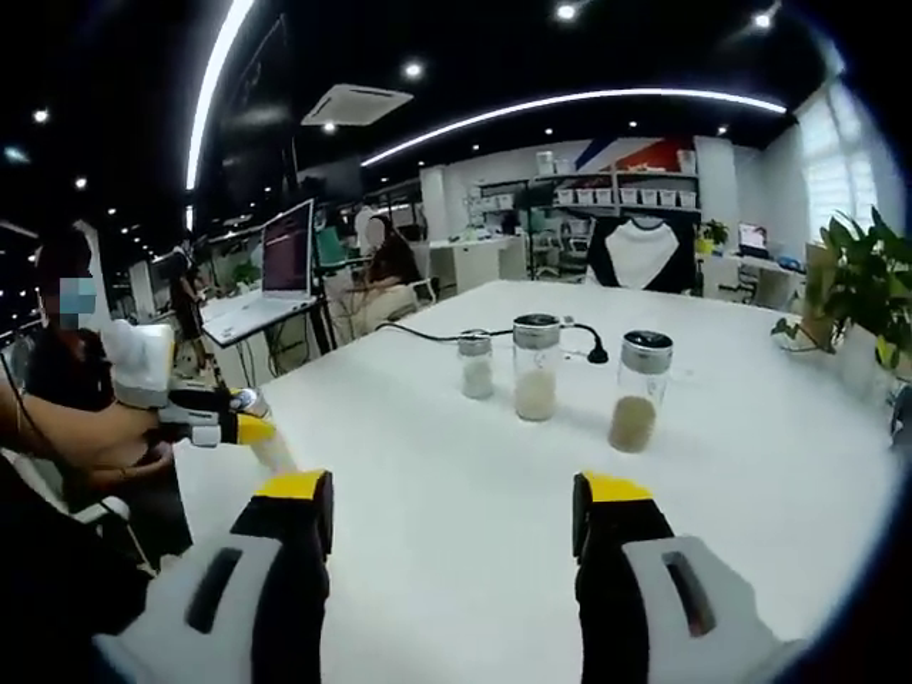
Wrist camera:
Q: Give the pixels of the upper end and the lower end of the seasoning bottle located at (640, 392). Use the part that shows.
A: (649, 331) and (625, 452)
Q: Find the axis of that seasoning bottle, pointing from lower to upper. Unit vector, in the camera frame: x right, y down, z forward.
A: [-0.10, -0.94, -0.34]
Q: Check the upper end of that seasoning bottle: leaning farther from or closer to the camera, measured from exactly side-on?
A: closer
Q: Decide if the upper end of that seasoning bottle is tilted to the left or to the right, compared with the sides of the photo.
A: right
